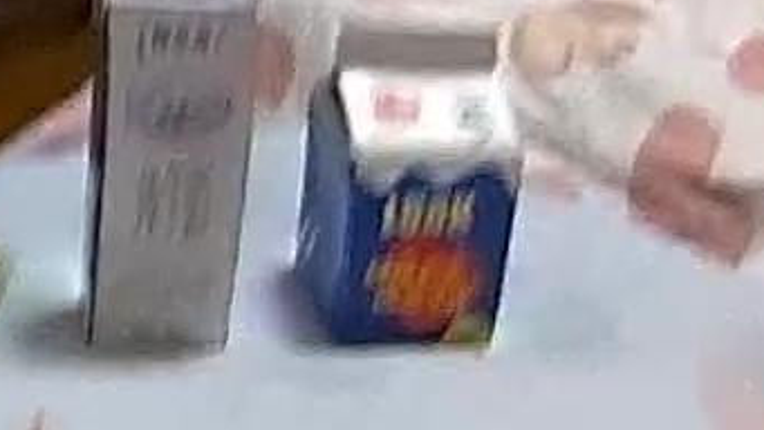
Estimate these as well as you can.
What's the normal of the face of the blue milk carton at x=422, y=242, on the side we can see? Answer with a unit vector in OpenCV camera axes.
[0.29, 0.40, -0.87]

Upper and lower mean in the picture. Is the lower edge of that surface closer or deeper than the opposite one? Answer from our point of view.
deeper

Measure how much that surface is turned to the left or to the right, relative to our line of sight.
right by 20 degrees

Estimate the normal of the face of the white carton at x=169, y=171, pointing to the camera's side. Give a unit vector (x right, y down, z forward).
[0.31, 0.40, -0.86]

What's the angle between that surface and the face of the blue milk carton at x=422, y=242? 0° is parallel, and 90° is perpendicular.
1 degree

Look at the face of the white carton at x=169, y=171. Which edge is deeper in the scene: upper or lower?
lower

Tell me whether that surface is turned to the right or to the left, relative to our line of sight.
right

